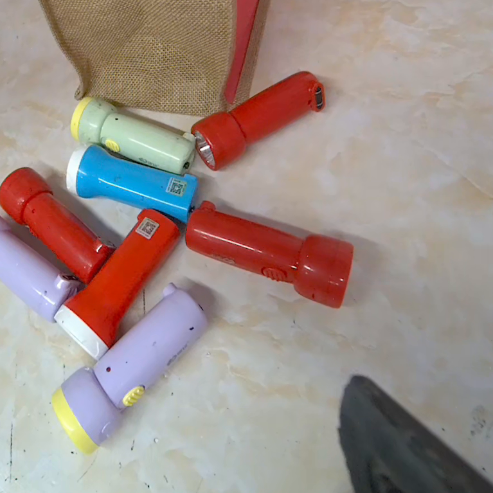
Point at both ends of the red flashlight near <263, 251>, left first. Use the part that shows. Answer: <187, 224> and <348, 281>
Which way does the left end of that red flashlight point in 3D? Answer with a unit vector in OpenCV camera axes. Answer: (-0.93, -0.30, 0.19)
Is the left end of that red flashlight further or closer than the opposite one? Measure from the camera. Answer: Further.
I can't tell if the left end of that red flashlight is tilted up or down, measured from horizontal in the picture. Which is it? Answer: Up.
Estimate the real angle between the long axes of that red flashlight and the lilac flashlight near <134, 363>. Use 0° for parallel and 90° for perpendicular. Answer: 68 deg.
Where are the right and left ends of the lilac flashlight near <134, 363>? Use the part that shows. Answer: <196, 302> and <65, 431>
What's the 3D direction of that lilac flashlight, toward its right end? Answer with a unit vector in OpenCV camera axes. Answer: (0.68, -0.64, 0.35)
